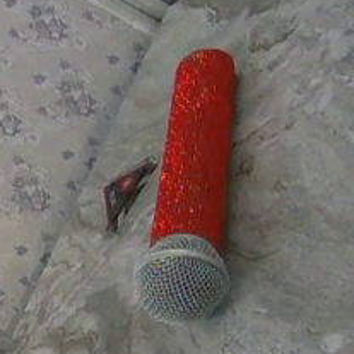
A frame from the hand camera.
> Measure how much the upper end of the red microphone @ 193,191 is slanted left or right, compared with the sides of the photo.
7° right
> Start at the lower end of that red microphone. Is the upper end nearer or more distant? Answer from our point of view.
more distant
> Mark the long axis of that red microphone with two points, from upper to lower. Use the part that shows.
211,51 and 177,323
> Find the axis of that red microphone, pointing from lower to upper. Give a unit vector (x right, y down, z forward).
x=0.06, y=-0.67, z=0.74
